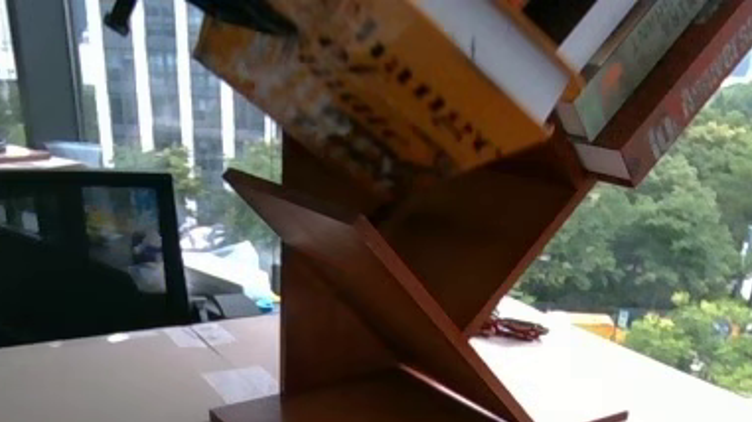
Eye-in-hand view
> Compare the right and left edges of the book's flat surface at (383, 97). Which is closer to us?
Right
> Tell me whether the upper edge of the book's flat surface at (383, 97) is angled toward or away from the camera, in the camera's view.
Toward
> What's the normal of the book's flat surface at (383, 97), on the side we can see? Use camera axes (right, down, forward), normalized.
[-0.42, 0.85, -0.33]
